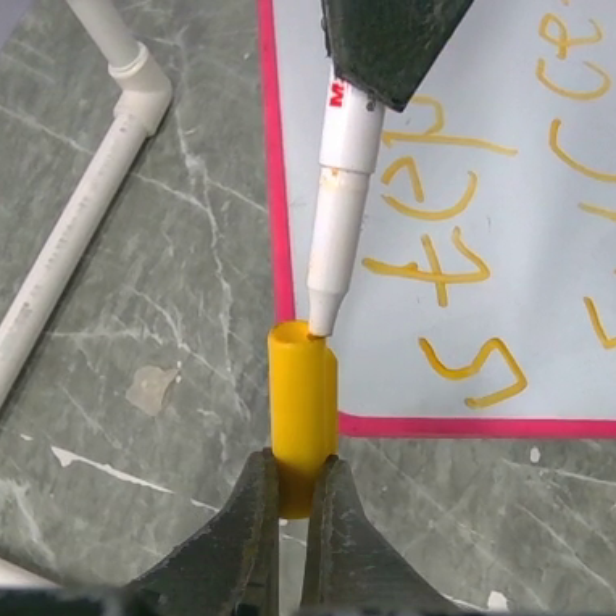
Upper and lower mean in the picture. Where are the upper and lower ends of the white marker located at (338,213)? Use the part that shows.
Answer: (358,80) and (320,336)
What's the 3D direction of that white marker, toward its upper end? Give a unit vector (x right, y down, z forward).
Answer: (0.13, -0.92, -0.36)
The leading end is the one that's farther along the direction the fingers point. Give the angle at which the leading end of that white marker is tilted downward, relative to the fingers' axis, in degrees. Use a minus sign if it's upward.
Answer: -67
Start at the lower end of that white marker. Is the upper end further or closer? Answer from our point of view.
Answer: closer
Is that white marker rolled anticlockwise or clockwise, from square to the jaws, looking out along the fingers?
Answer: clockwise
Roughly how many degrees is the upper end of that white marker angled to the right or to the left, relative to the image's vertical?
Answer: right by 9°
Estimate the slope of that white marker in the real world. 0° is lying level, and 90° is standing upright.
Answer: 43°
